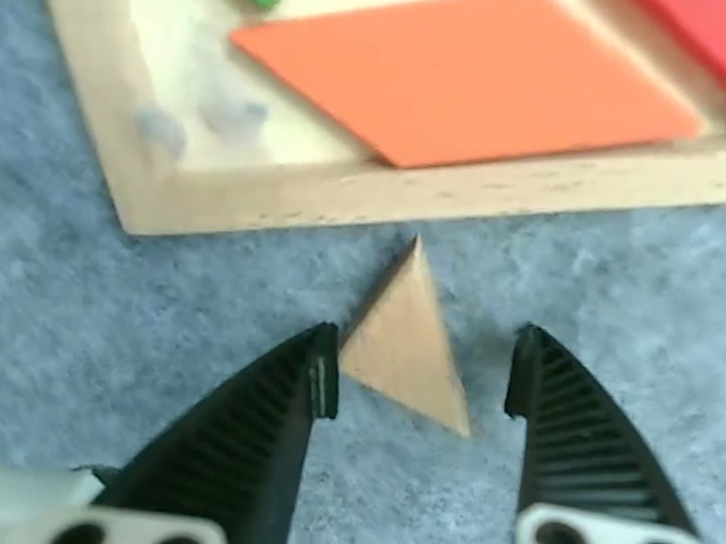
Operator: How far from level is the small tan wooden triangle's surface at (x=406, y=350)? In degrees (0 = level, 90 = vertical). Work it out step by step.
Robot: Normal (right, down, forward): x=-0.09, y=0.51, z=-0.85
Up: x=-0.10, y=0.53, z=-0.84
Result: 2°.
